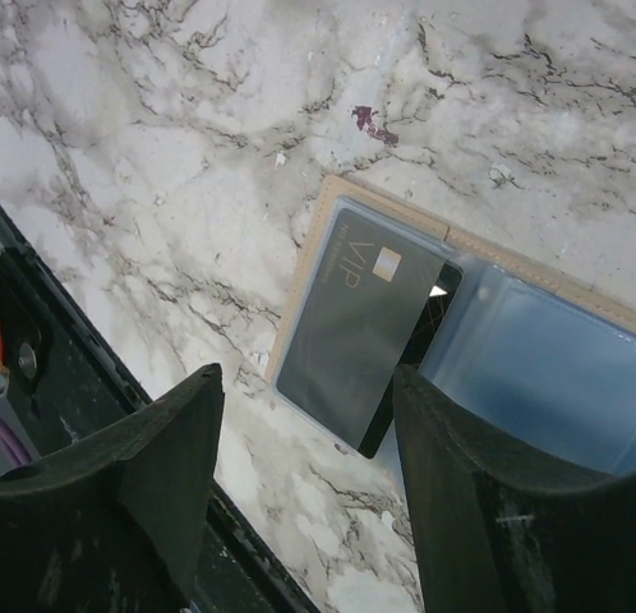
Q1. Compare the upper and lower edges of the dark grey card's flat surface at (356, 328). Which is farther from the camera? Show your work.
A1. Normal (right, down, forward): x=-0.58, y=0.14, z=-0.81
Result: the lower edge

